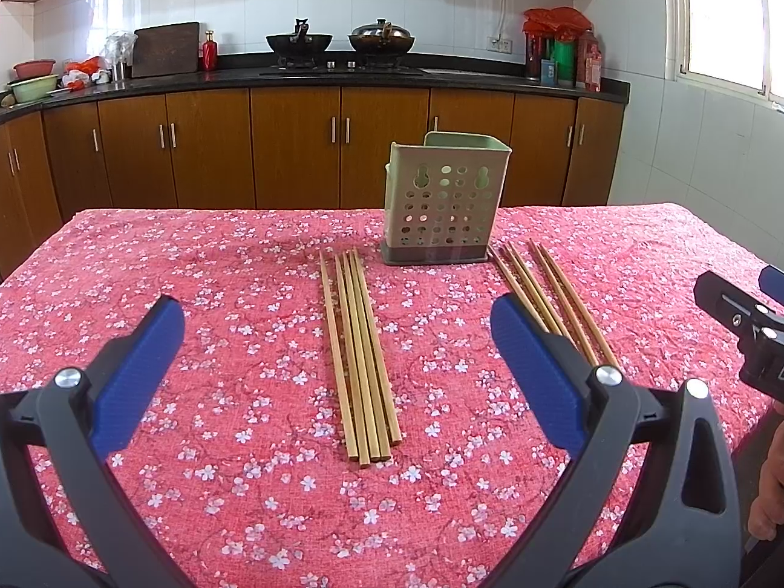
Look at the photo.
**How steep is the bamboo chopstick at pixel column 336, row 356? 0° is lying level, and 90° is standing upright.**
1 deg

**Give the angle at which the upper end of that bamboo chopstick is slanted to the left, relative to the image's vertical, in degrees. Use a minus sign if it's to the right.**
9

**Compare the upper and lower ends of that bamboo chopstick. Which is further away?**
upper

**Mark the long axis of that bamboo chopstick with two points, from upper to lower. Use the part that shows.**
column 321, row 252 and column 353, row 458

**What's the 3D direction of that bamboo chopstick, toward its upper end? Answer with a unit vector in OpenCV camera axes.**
(-0.23, -0.60, 0.77)

